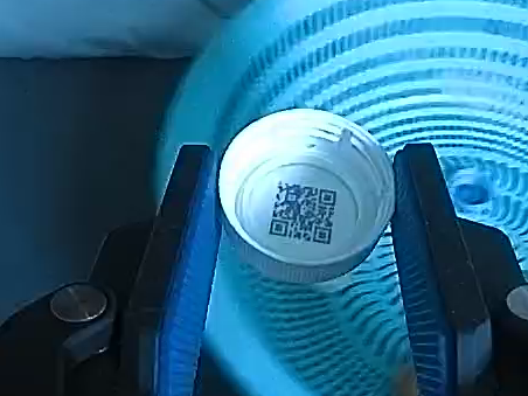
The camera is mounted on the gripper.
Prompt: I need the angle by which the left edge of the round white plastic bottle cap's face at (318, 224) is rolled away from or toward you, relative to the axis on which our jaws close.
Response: 4 degrees away.

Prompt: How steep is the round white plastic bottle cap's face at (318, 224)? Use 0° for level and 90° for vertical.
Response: 19 degrees.

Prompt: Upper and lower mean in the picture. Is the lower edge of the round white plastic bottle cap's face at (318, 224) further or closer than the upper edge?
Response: Closer.

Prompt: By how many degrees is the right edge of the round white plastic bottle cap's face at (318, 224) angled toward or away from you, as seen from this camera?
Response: 2 degrees toward.

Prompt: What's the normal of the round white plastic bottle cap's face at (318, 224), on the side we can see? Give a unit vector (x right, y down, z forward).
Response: x=-0.10, y=-0.43, z=-0.90

